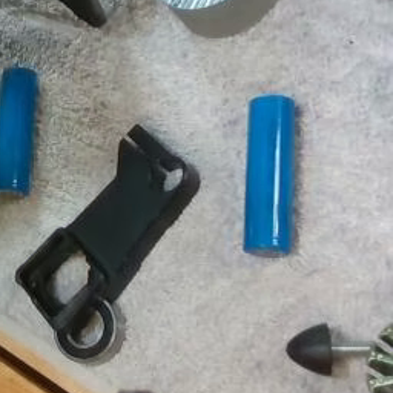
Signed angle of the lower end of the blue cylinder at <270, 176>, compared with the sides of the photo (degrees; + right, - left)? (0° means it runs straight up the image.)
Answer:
-1
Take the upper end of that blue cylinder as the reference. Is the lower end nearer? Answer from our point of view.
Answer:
yep
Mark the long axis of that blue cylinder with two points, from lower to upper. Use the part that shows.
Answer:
<268, 255> and <272, 95>
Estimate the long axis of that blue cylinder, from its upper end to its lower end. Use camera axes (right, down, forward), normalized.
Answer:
(-0.04, 0.97, -0.25)
